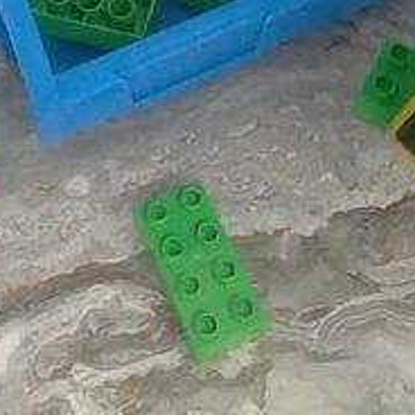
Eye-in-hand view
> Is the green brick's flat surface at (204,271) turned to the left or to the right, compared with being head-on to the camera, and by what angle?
3° to the right
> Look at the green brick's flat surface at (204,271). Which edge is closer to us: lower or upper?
the lower edge
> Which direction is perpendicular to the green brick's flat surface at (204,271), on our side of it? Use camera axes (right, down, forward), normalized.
x=0.05, y=-0.35, z=-0.94
